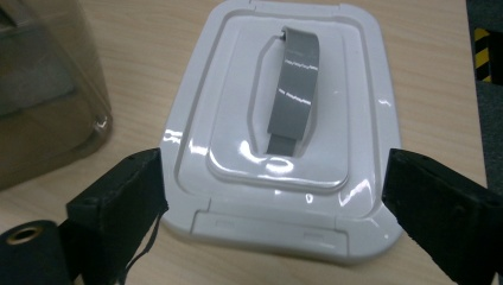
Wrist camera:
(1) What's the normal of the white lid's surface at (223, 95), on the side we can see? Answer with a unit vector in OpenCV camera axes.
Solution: (-0.01, -0.53, -0.85)
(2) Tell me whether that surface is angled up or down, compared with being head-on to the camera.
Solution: up
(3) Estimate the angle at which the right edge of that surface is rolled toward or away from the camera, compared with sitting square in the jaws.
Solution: toward by 1 deg
